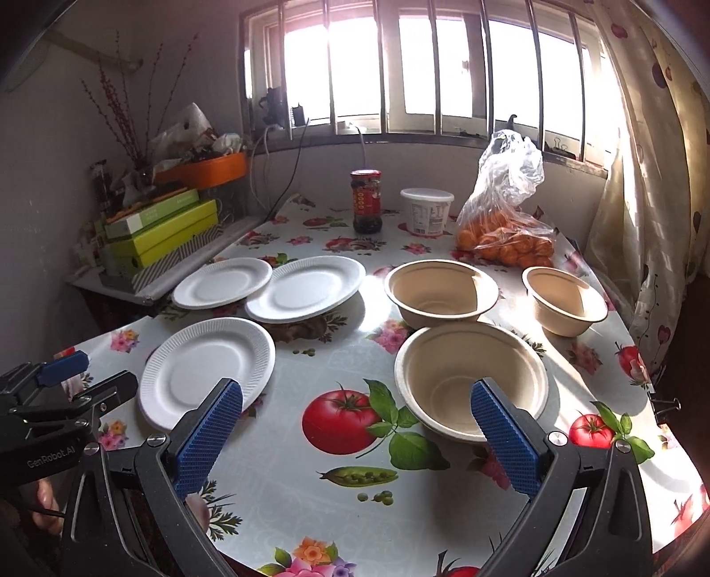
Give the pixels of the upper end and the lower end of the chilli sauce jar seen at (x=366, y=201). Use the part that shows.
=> (x=364, y=169) and (x=368, y=234)
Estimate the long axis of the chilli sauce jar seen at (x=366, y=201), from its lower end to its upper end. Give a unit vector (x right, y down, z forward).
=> (-0.08, -0.85, -0.51)
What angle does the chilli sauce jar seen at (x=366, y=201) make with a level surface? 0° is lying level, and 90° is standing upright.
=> 88 deg
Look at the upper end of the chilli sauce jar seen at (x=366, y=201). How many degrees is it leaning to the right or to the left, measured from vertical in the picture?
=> To the left by 4 deg
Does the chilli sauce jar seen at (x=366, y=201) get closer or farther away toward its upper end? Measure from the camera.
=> Closer
